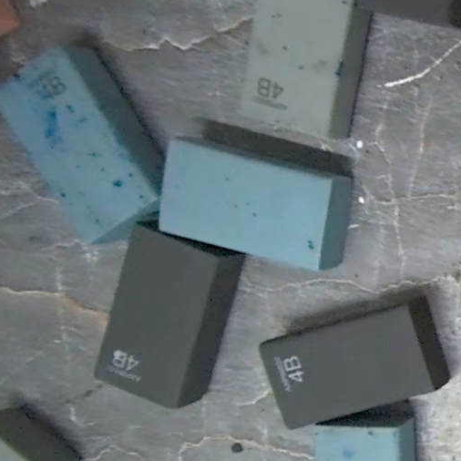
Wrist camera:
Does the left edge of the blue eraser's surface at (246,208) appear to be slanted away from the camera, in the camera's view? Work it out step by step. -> Normal (right, down, forward): x=-0.65, y=0.09, z=-0.75
Result: yes
